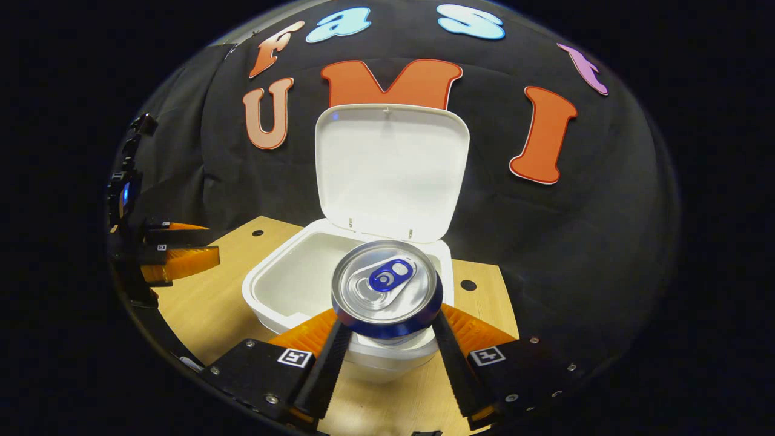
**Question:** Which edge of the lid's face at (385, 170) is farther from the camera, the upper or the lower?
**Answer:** the lower edge

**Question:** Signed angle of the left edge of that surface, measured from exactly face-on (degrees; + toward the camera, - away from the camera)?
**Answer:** -18

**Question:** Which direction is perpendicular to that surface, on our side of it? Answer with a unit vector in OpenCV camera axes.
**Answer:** x=-0.29, y=0.46, z=-0.84

